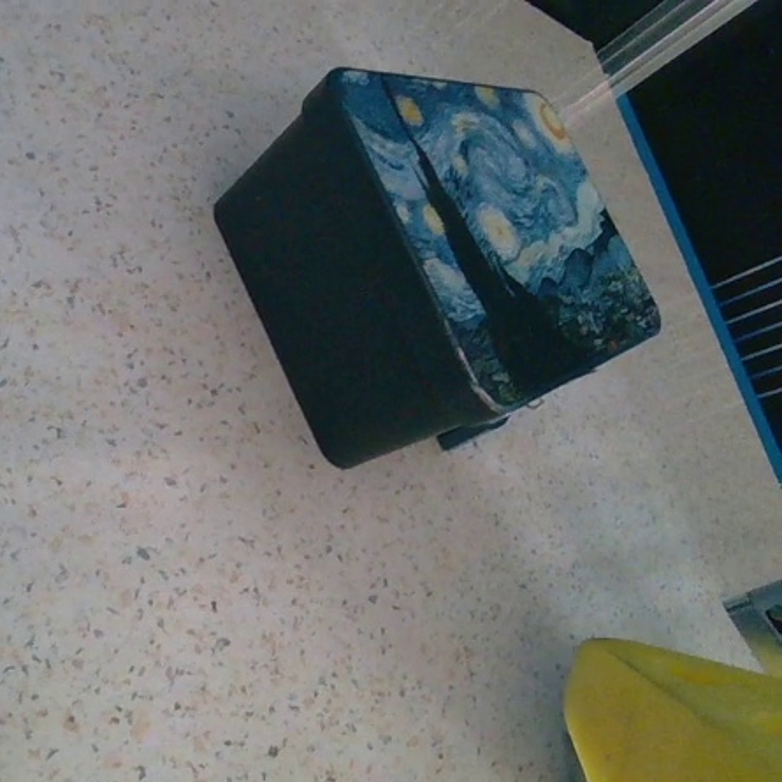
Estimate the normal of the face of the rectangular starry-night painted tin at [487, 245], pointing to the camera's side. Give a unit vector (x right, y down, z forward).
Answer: [0.71, -0.36, -0.60]
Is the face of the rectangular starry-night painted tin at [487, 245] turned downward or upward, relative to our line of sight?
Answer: upward
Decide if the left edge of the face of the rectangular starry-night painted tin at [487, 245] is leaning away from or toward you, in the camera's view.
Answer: toward me
